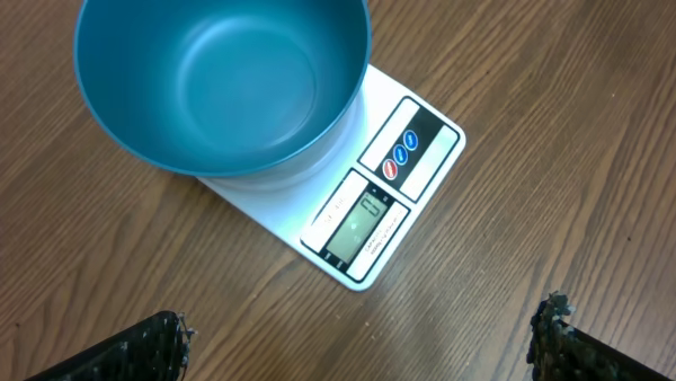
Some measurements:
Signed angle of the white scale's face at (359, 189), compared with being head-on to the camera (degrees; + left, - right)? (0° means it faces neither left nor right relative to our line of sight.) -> -6
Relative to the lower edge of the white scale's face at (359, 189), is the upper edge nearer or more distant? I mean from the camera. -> More distant
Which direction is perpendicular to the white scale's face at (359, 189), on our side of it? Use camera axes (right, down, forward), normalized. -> (0.04, -0.16, -0.99)
